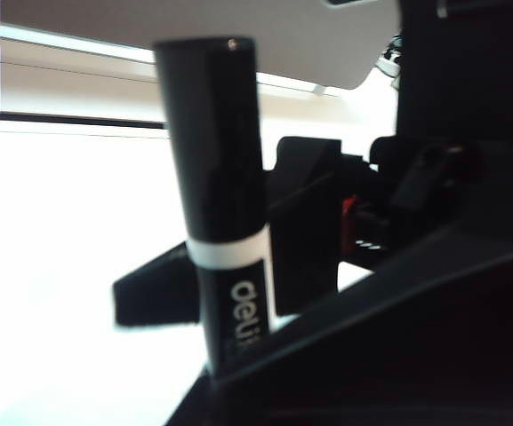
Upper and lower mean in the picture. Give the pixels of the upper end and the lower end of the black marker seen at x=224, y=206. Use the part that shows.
x=203, y=38 and x=243, y=368

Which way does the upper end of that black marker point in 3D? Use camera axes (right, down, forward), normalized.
x=-0.07, y=-0.88, z=-0.47

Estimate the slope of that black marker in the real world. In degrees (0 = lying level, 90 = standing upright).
60 degrees.

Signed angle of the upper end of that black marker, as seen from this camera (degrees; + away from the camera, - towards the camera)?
-31

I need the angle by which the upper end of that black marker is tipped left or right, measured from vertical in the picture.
7 degrees left.

